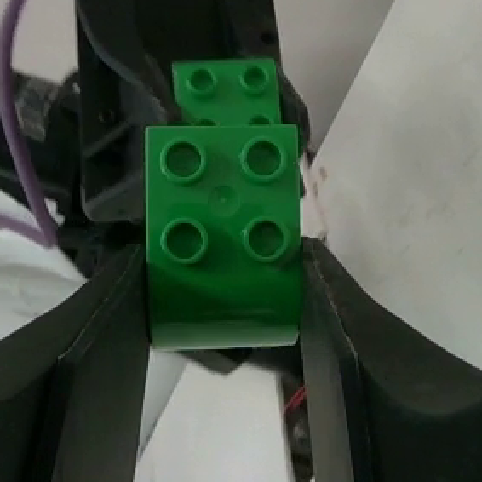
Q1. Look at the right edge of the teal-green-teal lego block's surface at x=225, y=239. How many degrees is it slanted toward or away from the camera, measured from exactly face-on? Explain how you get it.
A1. Normal (right, down, forward): [0.00, -0.11, -0.99]
Result: 1° toward

